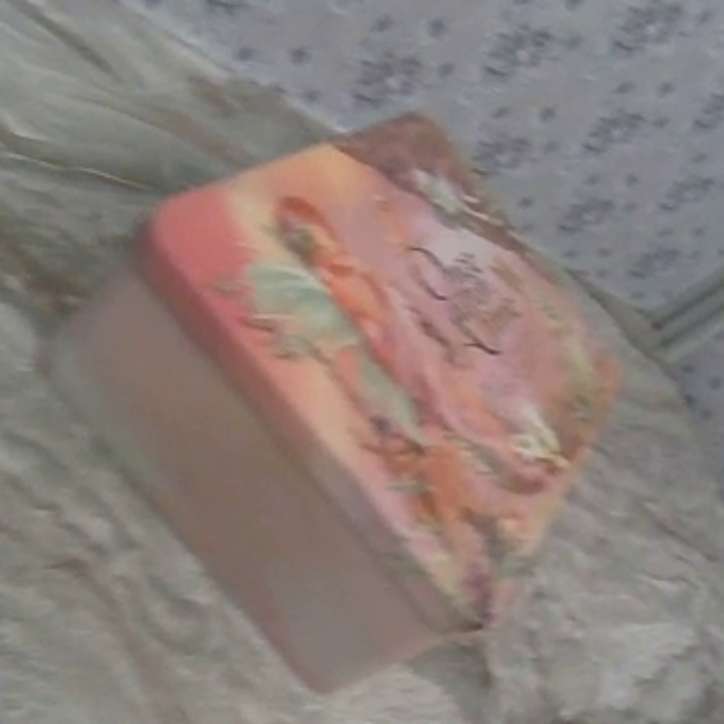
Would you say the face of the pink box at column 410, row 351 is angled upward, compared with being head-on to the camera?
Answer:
yep
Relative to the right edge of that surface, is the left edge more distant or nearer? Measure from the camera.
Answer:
nearer
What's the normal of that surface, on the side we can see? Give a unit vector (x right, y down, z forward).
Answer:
x=0.67, y=-0.50, z=-0.55
